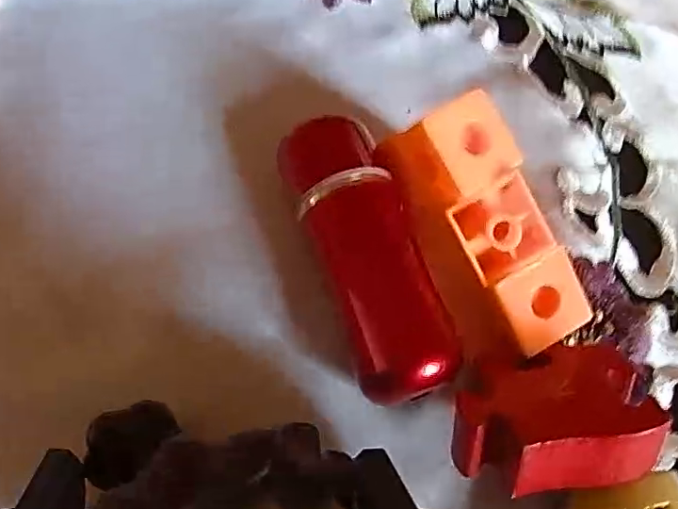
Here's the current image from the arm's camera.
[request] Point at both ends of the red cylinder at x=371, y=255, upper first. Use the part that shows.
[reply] x=314, y=119 and x=422, y=395
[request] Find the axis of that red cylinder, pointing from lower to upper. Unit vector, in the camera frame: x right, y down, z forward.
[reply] [-0.33, -0.88, 0.34]
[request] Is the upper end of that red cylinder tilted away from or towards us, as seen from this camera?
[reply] away
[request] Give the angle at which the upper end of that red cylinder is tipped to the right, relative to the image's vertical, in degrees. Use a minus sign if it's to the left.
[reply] -21
